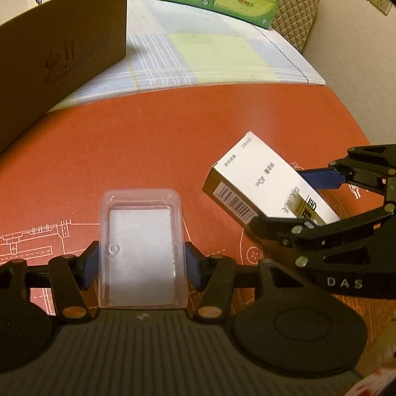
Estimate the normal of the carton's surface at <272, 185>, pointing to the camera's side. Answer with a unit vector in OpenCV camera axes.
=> (0.23, -0.40, -0.89)
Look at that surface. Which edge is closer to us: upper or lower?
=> Lower
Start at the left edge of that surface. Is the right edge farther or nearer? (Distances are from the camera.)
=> Farther
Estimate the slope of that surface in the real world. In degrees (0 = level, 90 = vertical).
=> 2°
